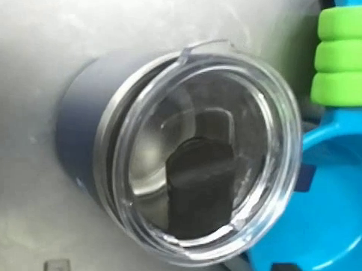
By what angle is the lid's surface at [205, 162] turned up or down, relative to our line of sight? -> 12 degrees down
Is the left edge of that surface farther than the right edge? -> no
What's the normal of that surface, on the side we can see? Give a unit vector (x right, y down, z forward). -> [0.27, 0.15, -0.95]
